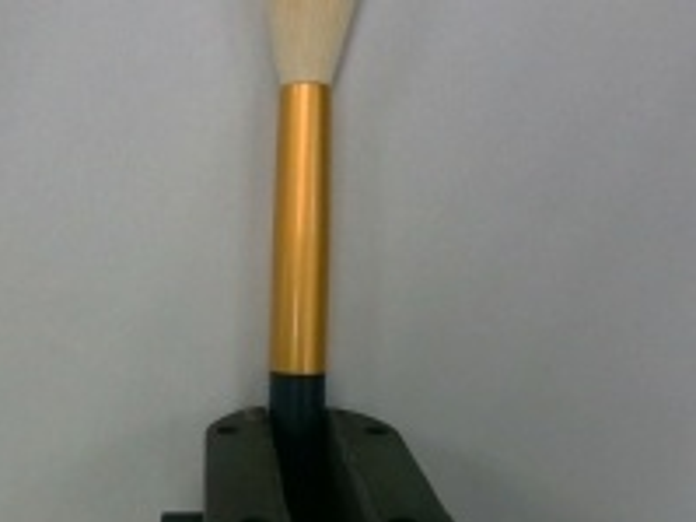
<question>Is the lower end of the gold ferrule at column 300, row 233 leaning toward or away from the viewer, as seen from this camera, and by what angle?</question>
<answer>0 degrees.</answer>
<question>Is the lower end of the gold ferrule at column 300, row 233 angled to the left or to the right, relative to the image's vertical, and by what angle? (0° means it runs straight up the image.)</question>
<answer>To the left by 2 degrees.</answer>
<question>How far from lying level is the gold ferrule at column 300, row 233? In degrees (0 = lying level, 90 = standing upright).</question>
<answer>0 degrees.</answer>
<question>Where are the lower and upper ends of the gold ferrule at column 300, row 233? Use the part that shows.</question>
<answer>column 297, row 373 and column 304, row 82</answer>
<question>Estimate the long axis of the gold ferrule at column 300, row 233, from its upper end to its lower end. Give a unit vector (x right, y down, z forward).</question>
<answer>[-0.03, 1.00, 0.03]</answer>
